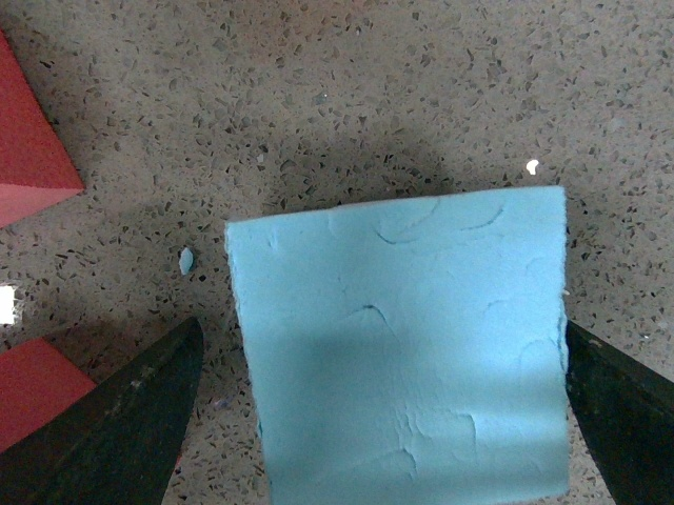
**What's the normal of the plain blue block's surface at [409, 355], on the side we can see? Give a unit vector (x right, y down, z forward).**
x=0.08, y=0.08, z=-0.99

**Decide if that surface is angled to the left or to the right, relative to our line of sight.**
right

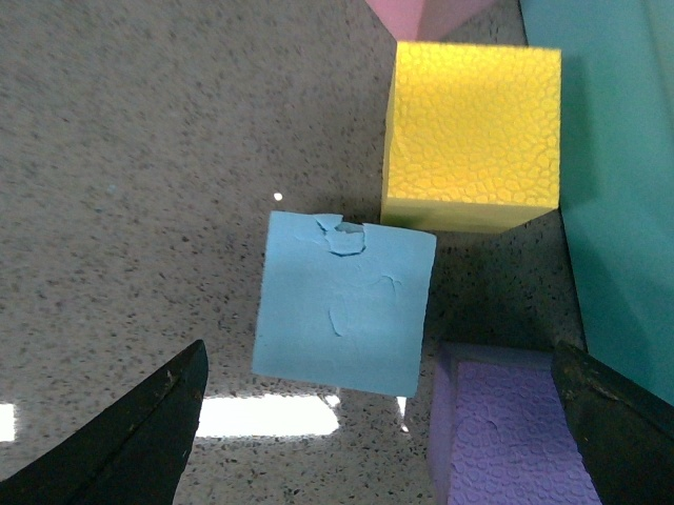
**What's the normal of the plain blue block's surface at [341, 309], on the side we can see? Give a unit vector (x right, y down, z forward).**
x=-0.07, y=-0.08, z=-0.99

